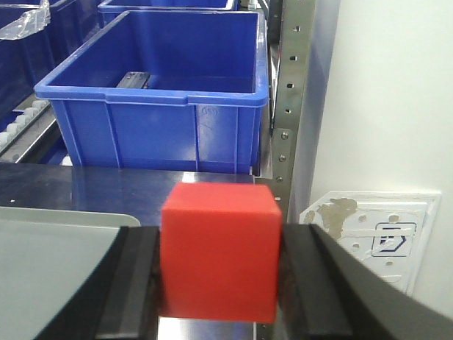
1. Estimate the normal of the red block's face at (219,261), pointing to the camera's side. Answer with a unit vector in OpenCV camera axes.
x=0.08, y=0.41, z=-0.91
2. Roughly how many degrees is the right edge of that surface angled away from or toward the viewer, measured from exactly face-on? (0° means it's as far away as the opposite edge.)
5 deg away from the viewer
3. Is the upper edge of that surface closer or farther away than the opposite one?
Closer
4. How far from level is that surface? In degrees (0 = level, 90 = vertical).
85 deg
